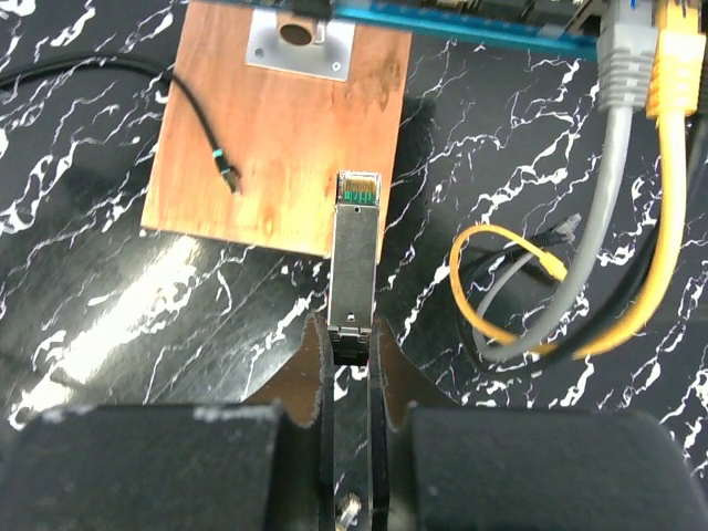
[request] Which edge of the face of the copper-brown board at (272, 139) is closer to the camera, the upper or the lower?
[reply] lower
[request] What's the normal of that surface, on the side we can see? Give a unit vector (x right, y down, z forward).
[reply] x=0.09, y=-0.10, z=-0.99
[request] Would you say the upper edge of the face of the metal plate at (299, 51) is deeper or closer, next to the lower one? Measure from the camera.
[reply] deeper
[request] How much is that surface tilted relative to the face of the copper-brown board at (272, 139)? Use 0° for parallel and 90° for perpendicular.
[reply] 1 degree
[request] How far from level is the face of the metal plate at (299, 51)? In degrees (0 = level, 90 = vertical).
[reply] 1 degree
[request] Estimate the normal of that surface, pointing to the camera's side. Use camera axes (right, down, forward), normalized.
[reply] x=0.10, y=-0.12, z=-0.99
